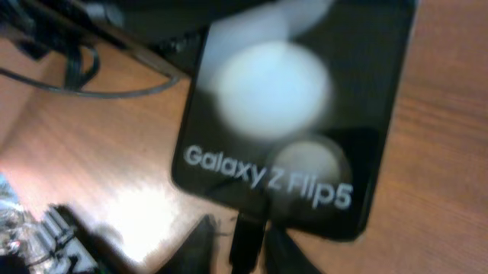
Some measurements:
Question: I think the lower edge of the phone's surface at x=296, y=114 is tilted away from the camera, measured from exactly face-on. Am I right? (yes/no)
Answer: no

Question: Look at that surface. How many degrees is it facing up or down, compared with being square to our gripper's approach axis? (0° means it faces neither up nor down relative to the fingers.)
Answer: 32 degrees up

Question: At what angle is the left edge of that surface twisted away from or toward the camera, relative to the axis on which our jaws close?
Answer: 18 degrees away

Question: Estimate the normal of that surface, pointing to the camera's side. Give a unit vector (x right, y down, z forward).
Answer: x=-0.30, y=-0.13, z=-0.94

